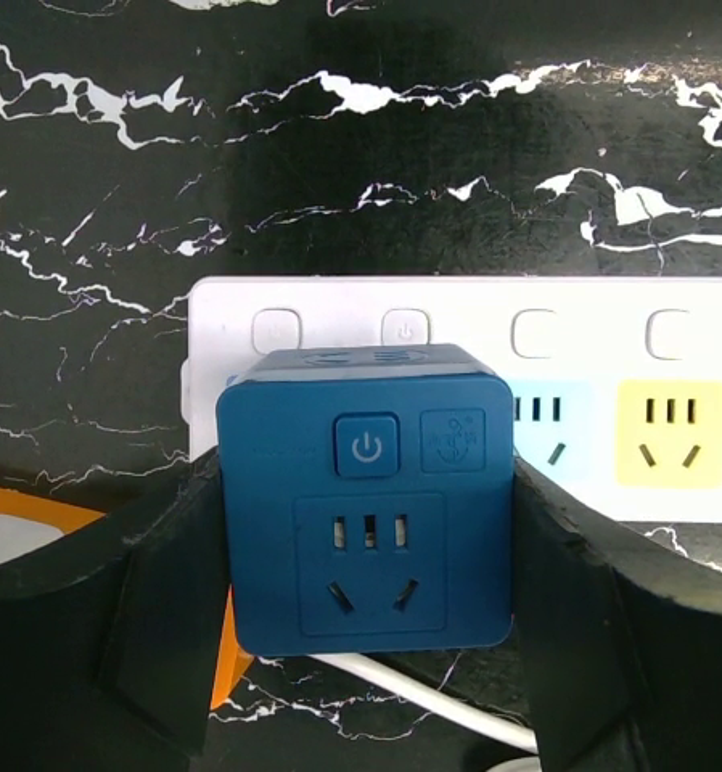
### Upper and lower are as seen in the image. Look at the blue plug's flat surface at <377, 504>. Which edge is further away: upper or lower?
The lower edge.

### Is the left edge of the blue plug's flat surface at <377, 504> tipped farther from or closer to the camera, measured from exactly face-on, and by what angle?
1 degree closer to the camera.

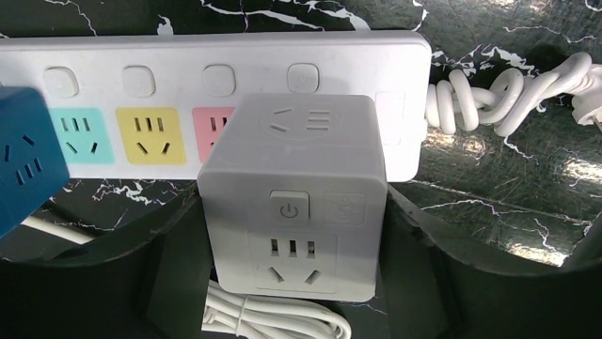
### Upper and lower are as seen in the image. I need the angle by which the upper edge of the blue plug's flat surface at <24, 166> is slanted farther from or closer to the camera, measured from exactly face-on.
2 degrees closer to the camera.

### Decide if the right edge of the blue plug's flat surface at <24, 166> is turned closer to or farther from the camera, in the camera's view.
Farther from the camera.

